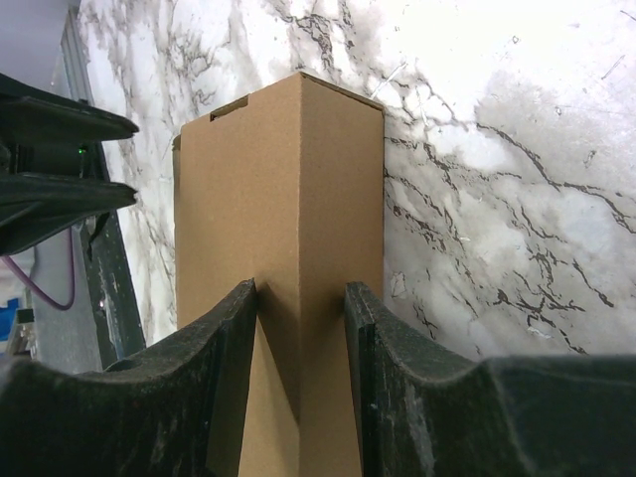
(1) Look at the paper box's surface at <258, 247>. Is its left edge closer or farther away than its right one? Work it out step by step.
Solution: Normal (right, down, forward): x=-0.70, y=-0.01, z=-0.72
Result: Farther away.
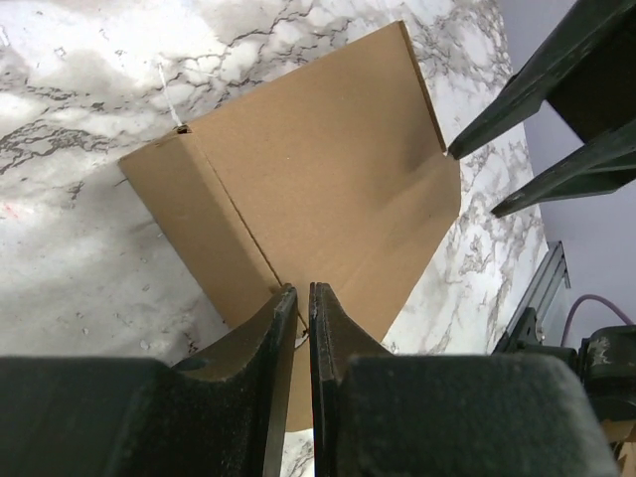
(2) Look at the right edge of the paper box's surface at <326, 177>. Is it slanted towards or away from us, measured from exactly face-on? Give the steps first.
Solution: Normal (right, down, forward): x=0.74, y=-0.08, z=-0.67
Result: Away.
